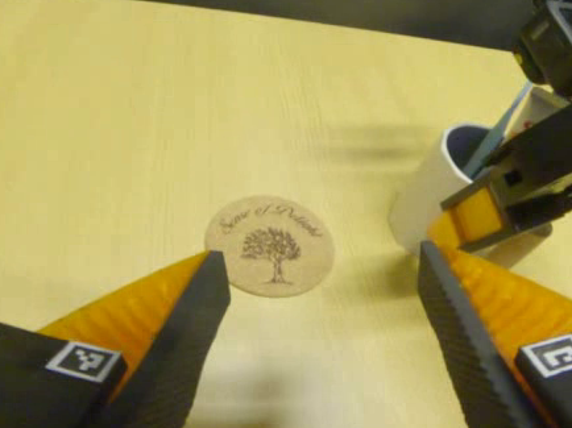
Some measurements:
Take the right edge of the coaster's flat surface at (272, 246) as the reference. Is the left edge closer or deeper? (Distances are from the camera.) Closer.
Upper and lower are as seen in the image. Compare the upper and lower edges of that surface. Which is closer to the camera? The lower edge.
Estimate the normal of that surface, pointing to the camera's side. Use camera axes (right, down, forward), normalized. [0.23, -0.47, -0.85]
